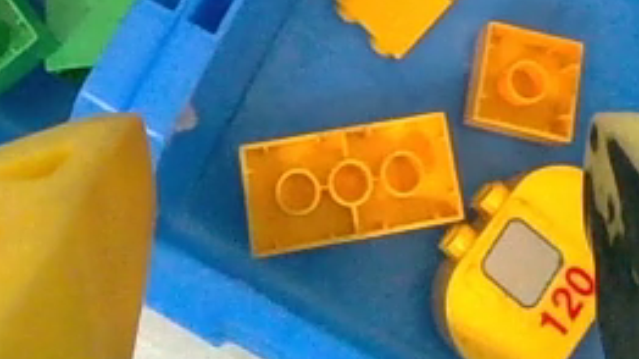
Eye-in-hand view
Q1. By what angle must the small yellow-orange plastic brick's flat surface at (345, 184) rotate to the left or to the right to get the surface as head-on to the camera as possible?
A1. Turn it left by 2°.

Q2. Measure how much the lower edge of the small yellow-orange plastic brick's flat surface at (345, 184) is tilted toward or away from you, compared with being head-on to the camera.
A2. Toward by 5°.

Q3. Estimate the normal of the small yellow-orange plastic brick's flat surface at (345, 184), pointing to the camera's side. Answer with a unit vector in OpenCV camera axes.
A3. (0.01, -0.09, -1.00)

